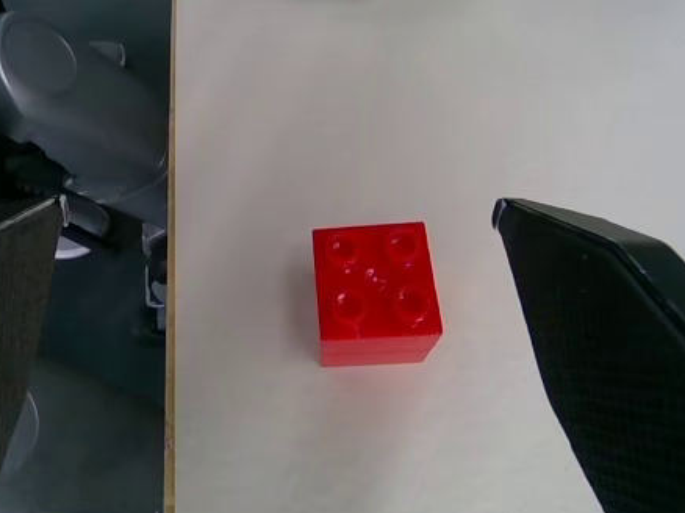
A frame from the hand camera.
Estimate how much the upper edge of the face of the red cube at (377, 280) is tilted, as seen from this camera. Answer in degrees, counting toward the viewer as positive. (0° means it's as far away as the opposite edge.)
-17
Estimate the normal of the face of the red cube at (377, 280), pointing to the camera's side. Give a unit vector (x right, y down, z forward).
x=0.01, y=-0.32, z=-0.95
